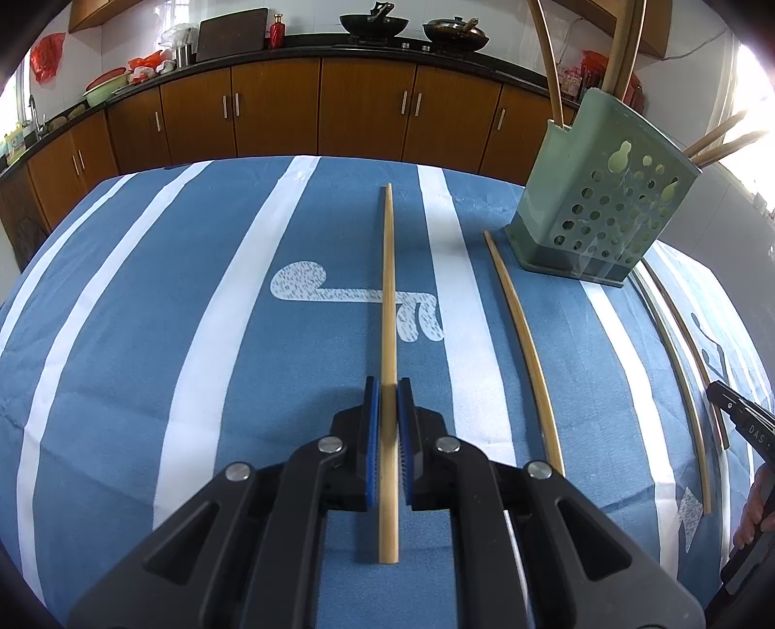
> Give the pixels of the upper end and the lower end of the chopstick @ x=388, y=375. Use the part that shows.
x=388, y=183 and x=388, y=563
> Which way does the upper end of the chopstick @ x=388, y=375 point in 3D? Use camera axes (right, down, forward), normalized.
x=0.00, y=-0.77, z=0.64
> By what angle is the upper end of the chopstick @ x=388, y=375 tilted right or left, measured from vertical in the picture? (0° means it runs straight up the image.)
0°
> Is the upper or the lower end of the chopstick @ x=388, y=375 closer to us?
Lower
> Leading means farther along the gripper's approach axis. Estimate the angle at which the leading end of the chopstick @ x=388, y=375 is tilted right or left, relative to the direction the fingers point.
0°
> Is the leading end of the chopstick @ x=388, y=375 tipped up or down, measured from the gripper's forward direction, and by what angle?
Up by 35°
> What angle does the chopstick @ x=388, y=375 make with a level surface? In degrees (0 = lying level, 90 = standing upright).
1°
